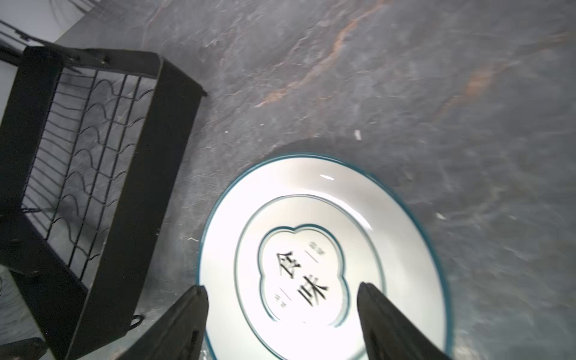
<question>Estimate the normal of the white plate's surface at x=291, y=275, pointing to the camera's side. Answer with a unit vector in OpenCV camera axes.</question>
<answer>(-0.37, -0.13, -0.92)</answer>
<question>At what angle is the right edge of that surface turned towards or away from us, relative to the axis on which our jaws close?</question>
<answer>24° towards us</answer>
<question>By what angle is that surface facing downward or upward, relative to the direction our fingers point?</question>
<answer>35° upward</answer>
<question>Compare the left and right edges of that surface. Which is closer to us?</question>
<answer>the right edge</answer>
